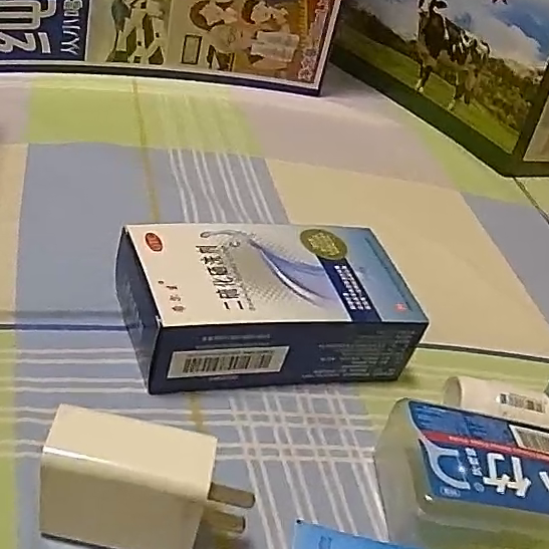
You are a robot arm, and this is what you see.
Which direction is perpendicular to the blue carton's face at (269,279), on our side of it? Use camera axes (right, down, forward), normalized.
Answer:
(0.26, -0.76, -0.60)
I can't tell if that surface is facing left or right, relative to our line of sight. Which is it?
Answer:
right
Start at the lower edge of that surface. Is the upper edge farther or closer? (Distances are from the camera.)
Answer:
farther
